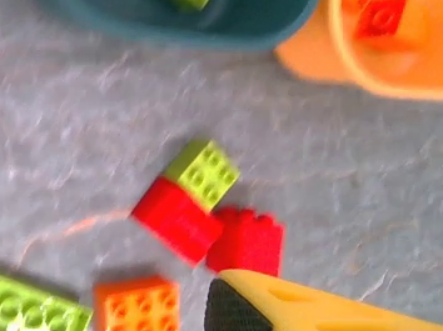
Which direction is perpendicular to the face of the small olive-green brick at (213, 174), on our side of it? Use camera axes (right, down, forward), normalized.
[0.59, 0.11, -0.80]

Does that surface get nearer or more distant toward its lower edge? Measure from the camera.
More distant.

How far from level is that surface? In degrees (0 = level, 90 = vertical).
2°.

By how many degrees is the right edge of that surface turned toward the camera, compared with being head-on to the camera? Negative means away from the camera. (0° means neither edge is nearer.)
-35

